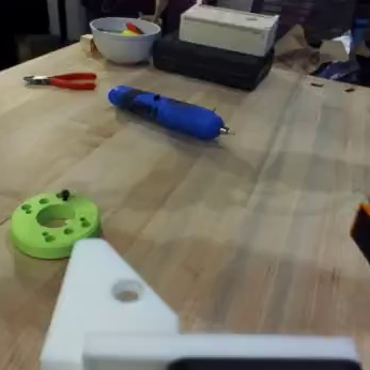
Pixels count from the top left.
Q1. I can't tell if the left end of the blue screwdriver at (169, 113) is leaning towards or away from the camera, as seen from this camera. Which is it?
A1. Away.

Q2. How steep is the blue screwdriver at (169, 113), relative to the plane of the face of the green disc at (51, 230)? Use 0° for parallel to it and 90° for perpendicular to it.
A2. 2 deg.

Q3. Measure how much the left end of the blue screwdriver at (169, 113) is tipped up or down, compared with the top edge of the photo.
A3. 18 deg up.

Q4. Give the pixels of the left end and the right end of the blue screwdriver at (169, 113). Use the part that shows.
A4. (109, 93) and (229, 132)

